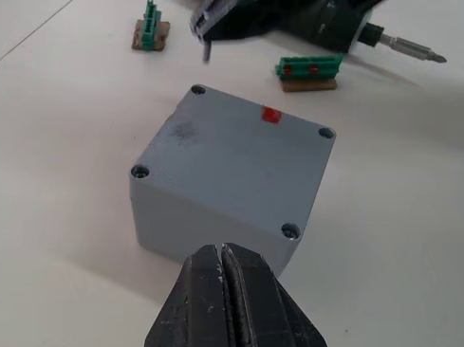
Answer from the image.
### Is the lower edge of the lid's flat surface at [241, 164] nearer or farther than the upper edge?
Nearer

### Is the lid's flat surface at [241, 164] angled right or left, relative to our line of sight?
Right

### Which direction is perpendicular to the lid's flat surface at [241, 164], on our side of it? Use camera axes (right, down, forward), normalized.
x=0.16, y=-0.66, z=-0.74

